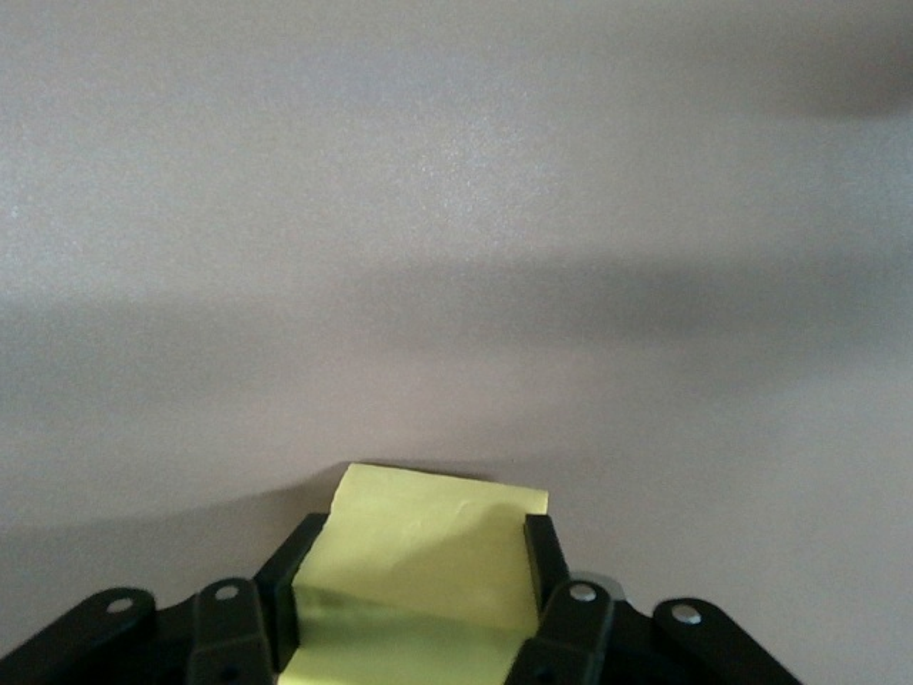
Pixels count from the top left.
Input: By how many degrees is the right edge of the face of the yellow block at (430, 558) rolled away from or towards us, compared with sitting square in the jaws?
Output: away from us by 7°
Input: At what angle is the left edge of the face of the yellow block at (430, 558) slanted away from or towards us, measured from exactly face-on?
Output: towards us by 6°
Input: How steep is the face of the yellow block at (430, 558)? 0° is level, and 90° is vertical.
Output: 79°
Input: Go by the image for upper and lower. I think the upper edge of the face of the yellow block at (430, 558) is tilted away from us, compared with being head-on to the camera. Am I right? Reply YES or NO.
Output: YES
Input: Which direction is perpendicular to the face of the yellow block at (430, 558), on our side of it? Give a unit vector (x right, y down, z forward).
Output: x=0.09, y=-0.94, z=-0.32
